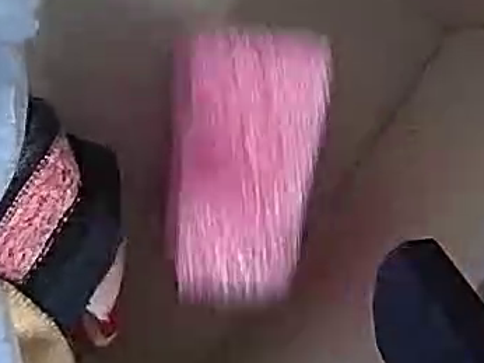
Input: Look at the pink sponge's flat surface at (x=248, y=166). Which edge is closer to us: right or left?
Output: The left edge.
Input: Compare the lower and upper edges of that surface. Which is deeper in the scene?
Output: The lower edge.
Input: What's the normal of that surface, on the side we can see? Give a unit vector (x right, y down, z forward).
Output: x=0.14, y=0.22, z=-0.97
